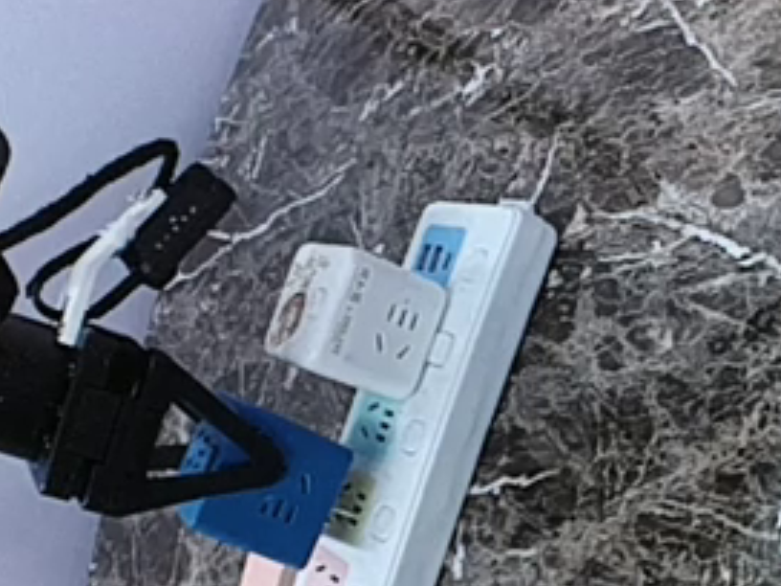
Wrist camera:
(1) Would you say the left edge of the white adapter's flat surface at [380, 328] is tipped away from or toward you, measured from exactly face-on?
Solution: toward me
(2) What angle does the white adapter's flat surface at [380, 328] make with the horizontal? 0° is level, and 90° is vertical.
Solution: 89 degrees
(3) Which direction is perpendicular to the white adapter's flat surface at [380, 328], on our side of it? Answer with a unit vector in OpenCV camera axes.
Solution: x=0.51, y=0.10, z=-0.85
